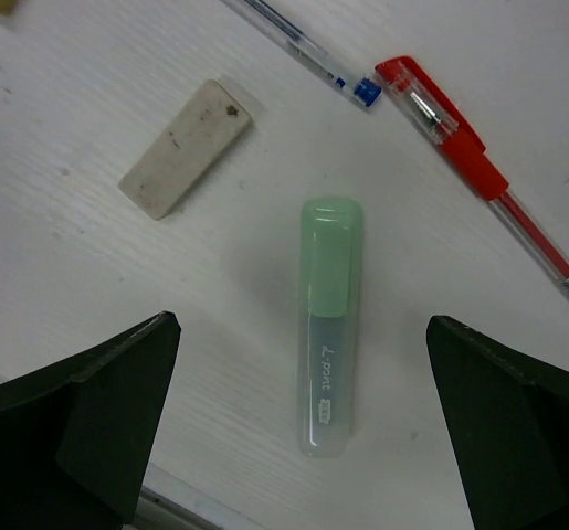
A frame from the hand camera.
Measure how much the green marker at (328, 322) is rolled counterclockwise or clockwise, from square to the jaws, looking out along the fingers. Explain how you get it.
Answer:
Ends: upper (333, 197); lower (323, 456)
Axis, lower to upper (right, down, forward): [0.00, -0.95, -0.33]
Fingers: [0.03, -0.76, 0.65]
Result: CW by 2 degrees
